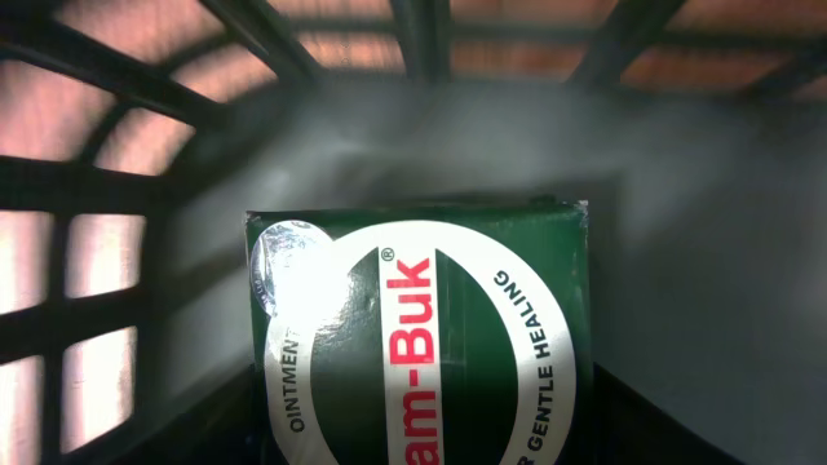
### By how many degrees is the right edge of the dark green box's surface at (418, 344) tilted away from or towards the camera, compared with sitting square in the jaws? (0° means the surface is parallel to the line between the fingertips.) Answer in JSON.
{"direction": "towards", "degrees": 1}

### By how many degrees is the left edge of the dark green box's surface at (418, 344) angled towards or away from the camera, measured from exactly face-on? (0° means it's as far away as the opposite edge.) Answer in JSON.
{"direction": "away", "degrees": 1}

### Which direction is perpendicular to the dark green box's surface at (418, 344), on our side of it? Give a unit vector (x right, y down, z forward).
x=-0.03, y=0.00, z=-1.00

